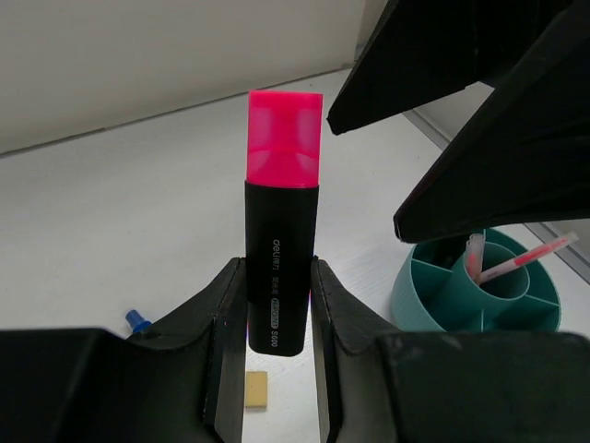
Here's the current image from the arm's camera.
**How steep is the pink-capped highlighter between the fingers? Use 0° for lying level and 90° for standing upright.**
54°

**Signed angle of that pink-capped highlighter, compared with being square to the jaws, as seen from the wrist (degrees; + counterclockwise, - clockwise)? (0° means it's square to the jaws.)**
-7

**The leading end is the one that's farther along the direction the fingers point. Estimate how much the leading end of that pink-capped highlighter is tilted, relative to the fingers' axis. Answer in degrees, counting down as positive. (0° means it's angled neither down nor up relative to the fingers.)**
-57

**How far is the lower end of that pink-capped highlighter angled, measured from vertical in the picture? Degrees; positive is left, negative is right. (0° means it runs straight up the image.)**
5

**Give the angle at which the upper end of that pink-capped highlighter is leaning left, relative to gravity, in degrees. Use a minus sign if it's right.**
0

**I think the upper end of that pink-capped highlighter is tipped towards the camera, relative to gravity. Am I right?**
no

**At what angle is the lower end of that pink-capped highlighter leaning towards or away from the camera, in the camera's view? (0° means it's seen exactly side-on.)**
20° away

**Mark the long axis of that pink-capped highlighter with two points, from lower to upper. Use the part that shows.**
<272, 355> and <293, 91>

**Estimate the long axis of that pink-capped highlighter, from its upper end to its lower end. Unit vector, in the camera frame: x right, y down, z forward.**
[-0.09, 0.95, 0.29]

